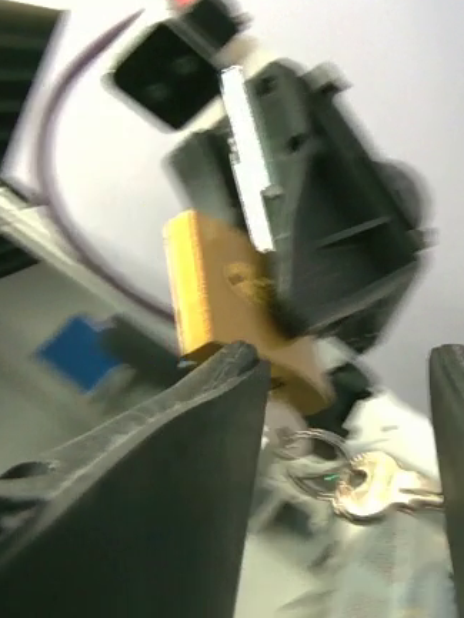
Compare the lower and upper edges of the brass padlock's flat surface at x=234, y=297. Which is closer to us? lower
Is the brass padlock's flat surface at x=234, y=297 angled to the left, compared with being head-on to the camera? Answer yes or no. no
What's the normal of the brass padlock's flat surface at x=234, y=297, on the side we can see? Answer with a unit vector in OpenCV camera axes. (0.71, -0.47, -0.52)
